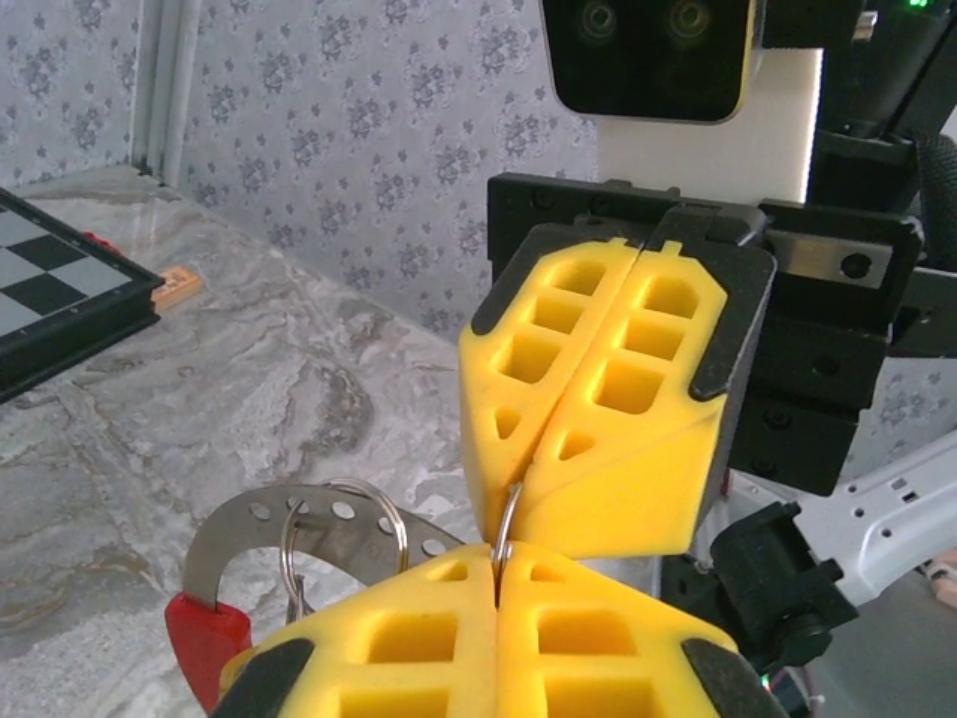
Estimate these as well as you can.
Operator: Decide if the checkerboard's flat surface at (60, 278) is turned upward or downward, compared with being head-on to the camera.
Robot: upward
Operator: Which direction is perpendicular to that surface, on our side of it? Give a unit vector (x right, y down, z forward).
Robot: (0.39, -0.75, -0.54)
